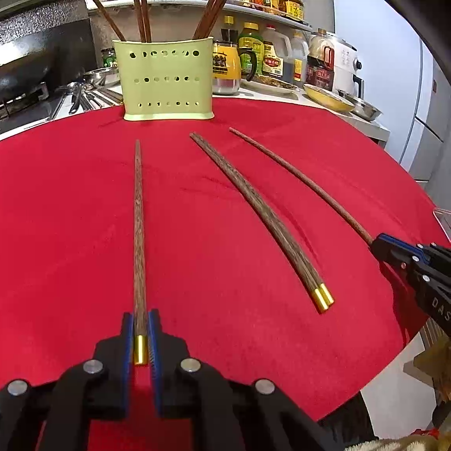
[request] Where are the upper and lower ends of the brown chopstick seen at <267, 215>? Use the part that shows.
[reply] <191, 133> and <327, 309>
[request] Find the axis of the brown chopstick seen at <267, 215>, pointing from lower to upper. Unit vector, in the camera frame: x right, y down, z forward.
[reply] [-0.43, -0.67, 0.61]
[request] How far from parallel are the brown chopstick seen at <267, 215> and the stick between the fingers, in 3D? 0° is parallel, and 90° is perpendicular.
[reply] 11 deg
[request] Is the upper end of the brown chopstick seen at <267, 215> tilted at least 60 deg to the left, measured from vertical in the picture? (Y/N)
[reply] N
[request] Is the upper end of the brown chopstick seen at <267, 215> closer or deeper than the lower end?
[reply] deeper
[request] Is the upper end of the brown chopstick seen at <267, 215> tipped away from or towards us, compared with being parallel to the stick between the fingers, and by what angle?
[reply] 7 deg towards
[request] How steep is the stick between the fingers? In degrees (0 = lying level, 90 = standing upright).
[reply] 1 deg
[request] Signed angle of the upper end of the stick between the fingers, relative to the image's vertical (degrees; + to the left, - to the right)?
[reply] 1
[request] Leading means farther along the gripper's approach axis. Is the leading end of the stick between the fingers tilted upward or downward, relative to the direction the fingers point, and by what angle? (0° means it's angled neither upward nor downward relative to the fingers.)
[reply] 37 deg up
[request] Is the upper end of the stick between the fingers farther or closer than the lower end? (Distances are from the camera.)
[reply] farther
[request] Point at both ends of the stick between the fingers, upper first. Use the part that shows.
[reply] <137, 140> and <140, 364>
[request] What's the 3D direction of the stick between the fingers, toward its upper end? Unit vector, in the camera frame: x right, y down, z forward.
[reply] [-0.24, -0.69, 0.68]
